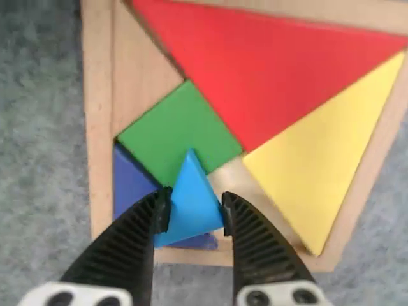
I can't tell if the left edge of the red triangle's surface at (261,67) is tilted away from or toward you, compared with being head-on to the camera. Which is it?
Toward.
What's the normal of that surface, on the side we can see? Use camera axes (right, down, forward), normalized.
[0.11, 0.38, -0.92]
